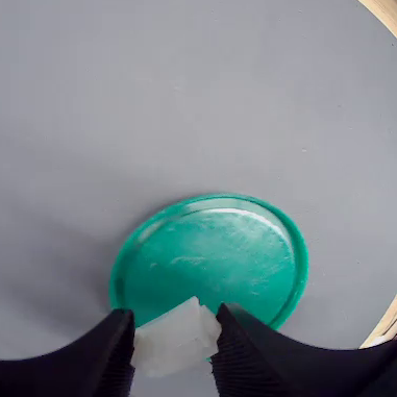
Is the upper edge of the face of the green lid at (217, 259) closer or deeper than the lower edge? closer
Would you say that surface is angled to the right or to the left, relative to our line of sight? right
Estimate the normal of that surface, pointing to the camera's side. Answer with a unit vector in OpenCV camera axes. [0.10, 0.15, -0.98]
